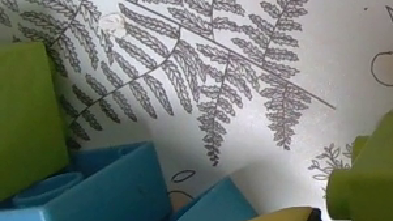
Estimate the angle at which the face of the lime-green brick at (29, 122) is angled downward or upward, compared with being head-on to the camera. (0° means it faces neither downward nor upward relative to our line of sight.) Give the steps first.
Normal (right, down, forward): (0.81, -0.02, -0.59)
Result: 0 degrees
